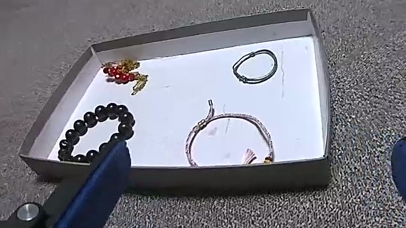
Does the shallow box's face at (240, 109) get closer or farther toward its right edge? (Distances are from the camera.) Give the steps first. Normal (right, down, forward): x=-0.32, y=-0.66, z=-0.68
Result: Closer
